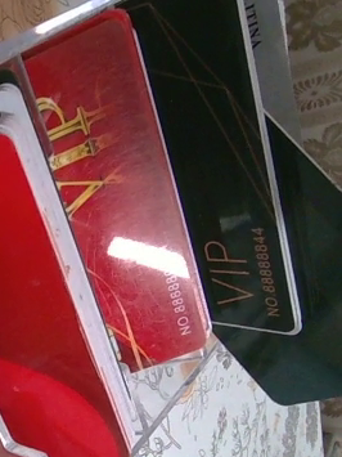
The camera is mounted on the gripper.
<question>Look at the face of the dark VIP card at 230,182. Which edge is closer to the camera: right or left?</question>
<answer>The right edge</answer>
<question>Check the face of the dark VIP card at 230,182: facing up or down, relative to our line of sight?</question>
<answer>Down</answer>
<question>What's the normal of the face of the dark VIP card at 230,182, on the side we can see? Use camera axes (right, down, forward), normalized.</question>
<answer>[-0.33, 0.46, -0.83]</answer>
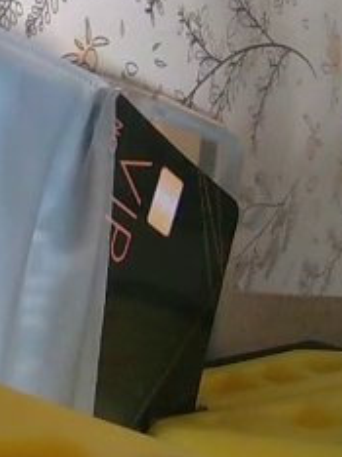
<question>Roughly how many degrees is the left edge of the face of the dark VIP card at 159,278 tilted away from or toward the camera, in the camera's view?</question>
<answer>64 degrees toward the camera</answer>
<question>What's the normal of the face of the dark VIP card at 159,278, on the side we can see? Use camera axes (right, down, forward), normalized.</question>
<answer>[0.89, 0.14, -0.43]</answer>
